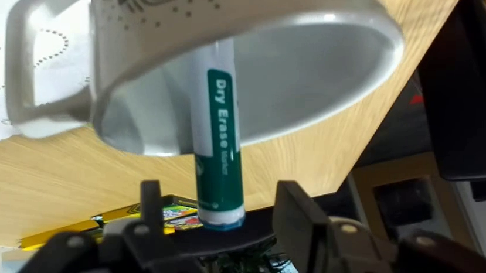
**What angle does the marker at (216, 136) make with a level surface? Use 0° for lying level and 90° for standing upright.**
60 degrees

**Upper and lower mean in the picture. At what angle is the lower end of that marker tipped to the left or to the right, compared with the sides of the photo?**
4 degrees right

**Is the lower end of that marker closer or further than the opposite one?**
further

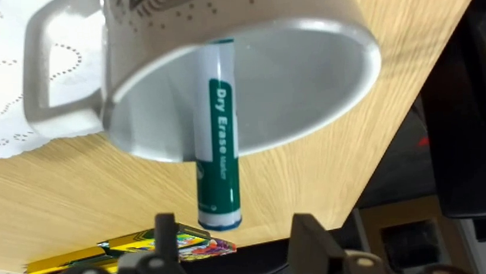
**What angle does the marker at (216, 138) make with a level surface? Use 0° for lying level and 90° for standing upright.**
54 degrees

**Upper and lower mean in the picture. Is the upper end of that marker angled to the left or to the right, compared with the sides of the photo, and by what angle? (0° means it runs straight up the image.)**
0 degrees

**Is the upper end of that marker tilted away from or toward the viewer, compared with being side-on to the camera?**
toward

